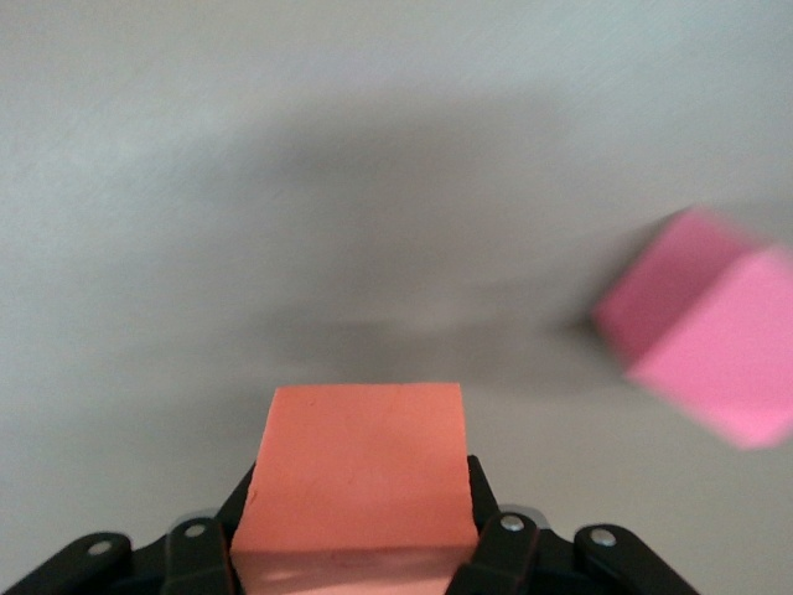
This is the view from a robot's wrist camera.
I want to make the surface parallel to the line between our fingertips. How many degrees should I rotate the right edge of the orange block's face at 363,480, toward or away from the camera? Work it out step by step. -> Normal (right, down, forward): (-0.01, -0.86, -0.50)
Line between the fingertips: (1.00, -0.01, 0.00)
Result: 0°
